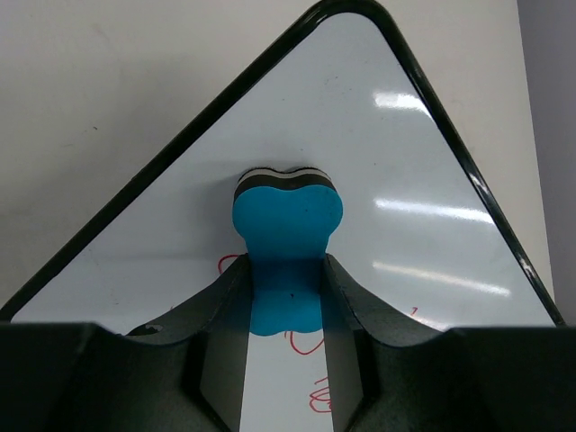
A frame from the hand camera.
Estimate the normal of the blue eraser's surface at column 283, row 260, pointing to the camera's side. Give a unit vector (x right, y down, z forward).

(0.04, 0.45, -0.89)

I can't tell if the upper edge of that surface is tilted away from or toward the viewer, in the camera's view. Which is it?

toward the viewer

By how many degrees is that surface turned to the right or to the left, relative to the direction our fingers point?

to the right by 3°

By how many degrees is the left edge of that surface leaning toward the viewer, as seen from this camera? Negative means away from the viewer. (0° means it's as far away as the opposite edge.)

2

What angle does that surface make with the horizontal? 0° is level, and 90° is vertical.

42°

